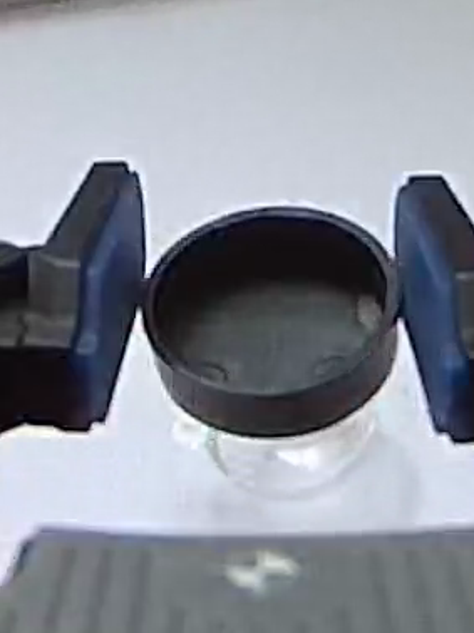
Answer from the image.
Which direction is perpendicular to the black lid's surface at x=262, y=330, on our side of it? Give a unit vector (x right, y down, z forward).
[-0.06, -0.68, -0.73]
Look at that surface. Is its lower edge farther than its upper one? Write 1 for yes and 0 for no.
0
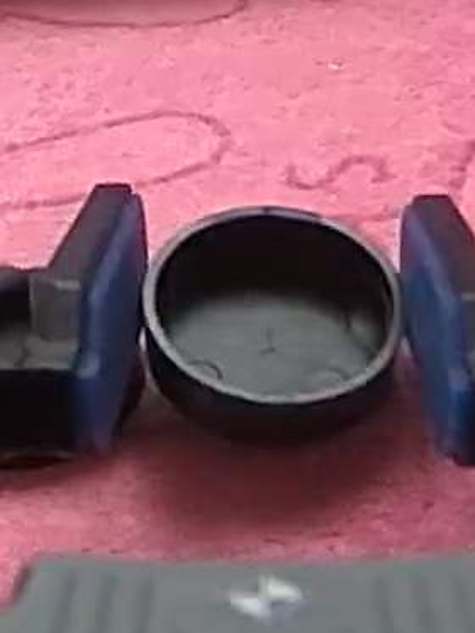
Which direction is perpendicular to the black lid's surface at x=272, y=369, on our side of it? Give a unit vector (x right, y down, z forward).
[-0.04, -0.46, -0.89]
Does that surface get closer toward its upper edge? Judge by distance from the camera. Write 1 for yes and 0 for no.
0
